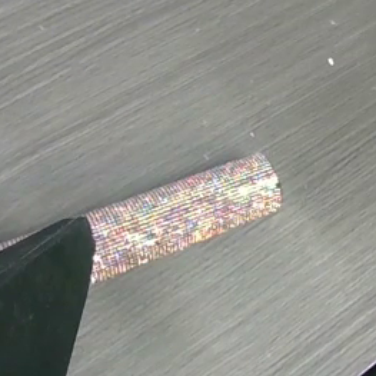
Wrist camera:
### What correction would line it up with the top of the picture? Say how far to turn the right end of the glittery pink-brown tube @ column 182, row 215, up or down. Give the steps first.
Ends: right column 277, row 177; left column 81, row 255
Result: Turn it down by 22°

